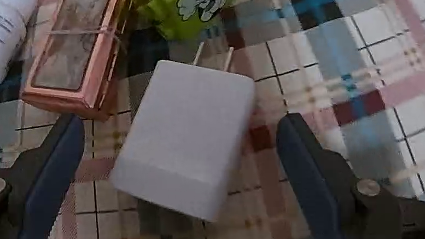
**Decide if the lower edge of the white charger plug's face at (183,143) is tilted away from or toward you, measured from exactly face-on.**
Toward me

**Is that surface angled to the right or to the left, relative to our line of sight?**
To the left

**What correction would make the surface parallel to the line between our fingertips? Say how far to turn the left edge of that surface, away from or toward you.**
Turn it toward me by 11 degrees

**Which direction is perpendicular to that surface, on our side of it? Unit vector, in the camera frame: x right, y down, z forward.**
(-0.10, -0.33, -0.94)

